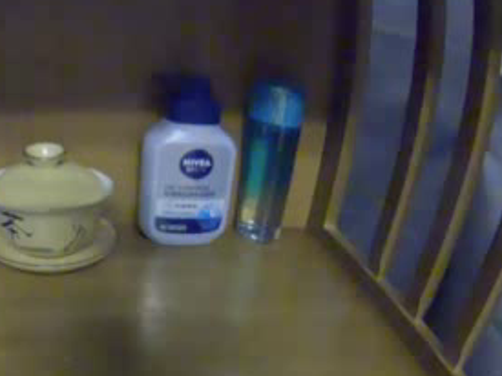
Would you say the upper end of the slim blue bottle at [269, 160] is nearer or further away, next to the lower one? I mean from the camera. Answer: Nearer
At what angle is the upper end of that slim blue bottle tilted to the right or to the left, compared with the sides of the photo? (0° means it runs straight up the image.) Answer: Right by 8°
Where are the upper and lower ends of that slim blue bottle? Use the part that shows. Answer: [278, 80] and [255, 242]
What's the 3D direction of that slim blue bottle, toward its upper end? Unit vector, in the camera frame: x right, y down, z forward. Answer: [0.15, -0.89, -0.42]
